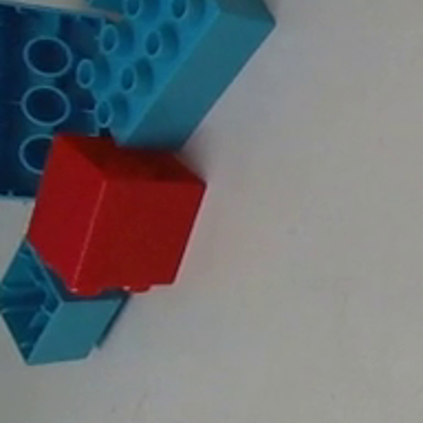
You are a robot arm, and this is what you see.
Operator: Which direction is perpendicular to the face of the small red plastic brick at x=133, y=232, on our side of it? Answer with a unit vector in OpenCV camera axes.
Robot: [0.46, 0.48, -0.75]
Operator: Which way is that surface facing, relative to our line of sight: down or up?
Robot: down
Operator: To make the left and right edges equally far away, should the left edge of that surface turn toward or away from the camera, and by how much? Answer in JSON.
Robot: {"turn": "away", "degrees": 28}
